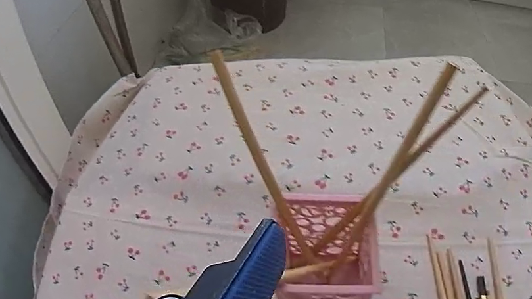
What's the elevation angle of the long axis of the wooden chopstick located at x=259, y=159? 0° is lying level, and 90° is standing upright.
53 deg
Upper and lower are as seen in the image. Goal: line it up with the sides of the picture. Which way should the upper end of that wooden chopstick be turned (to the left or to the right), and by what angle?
Turn it to the right by 25 deg
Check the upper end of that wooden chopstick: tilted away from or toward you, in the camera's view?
Toward me
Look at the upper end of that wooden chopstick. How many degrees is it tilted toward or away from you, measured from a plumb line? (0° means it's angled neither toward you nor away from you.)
Away from me by 35 deg
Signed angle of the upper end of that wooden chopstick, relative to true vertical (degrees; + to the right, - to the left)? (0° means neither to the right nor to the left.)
-18
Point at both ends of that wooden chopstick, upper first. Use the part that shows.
x=214, y=50 and x=313, y=263
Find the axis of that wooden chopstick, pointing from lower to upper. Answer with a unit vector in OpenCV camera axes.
[-0.40, -0.87, -0.27]
